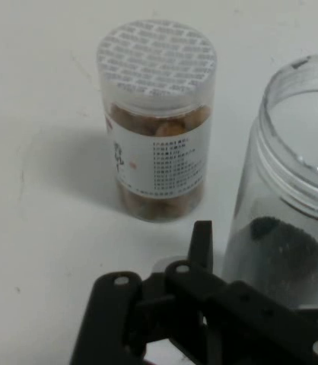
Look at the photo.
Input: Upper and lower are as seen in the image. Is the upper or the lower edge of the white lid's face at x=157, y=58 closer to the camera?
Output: Lower.
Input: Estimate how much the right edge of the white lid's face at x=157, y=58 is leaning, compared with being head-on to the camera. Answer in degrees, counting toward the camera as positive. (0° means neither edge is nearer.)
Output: -1
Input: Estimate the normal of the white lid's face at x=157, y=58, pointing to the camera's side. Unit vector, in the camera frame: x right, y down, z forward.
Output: [0.00, -0.57, -0.82]
